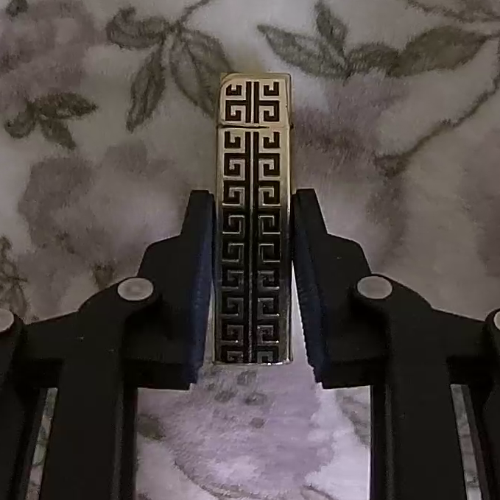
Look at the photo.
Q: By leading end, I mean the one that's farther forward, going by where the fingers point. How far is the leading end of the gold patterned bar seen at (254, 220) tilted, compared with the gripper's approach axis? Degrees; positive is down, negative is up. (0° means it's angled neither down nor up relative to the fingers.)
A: -55
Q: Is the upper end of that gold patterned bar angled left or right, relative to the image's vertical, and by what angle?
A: Right by 2°
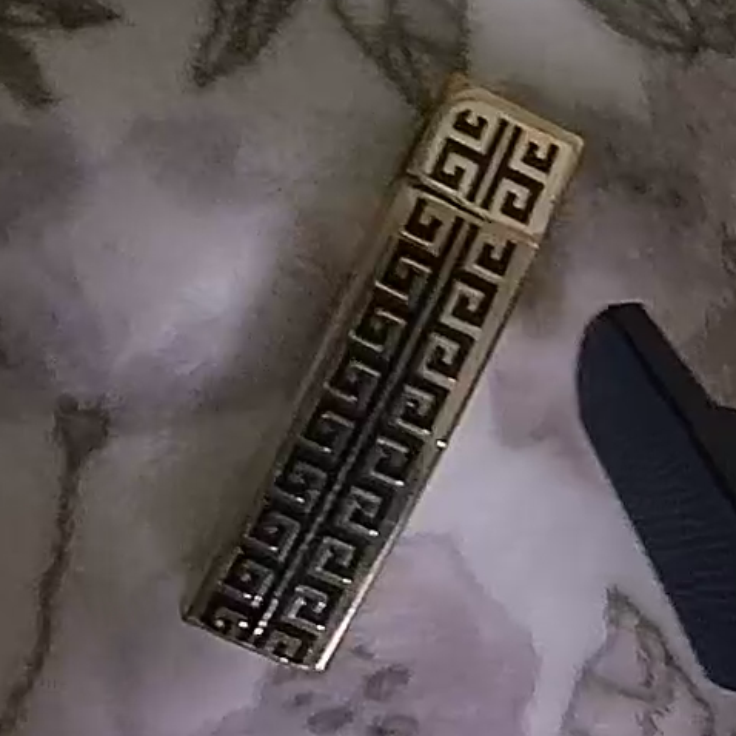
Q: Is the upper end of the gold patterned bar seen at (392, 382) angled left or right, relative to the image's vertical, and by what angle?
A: Right by 26°
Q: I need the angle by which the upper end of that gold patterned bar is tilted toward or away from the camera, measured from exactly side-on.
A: Toward by 2°
